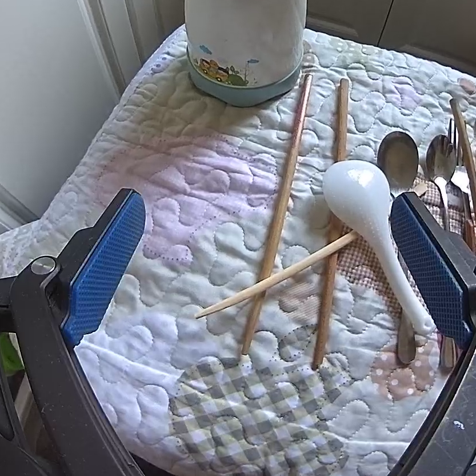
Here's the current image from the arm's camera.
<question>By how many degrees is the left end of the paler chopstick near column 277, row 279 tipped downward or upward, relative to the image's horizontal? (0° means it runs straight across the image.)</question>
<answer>27° downward.</answer>
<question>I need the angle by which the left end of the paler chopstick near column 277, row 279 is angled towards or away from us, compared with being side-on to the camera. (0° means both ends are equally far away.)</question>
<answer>4° towards us.</answer>
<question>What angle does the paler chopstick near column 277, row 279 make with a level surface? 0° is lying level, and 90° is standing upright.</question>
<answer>5°.</answer>
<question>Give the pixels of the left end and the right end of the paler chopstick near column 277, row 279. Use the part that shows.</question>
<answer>column 194, row 317 and column 356, row 233</answer>
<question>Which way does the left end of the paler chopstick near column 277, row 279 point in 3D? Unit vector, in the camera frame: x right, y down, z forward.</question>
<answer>(-0.89, 0.45, -0.03)</answer>
